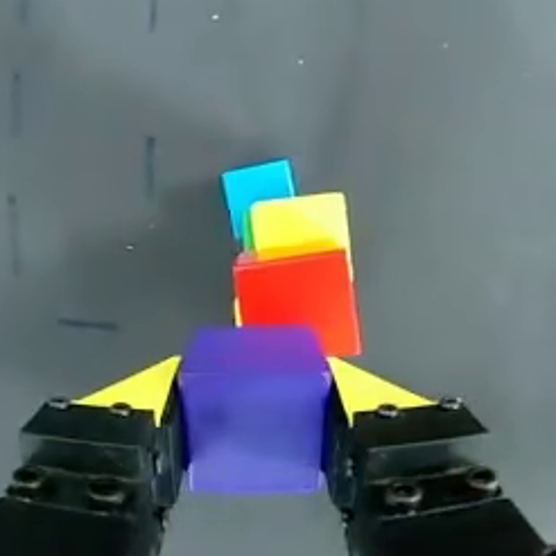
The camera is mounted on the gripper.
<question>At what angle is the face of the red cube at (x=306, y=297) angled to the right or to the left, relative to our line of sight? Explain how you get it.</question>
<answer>Normal (right, down, forward): (0.02, 0.17, -0.99)
Result: 4 degrees right</answer>
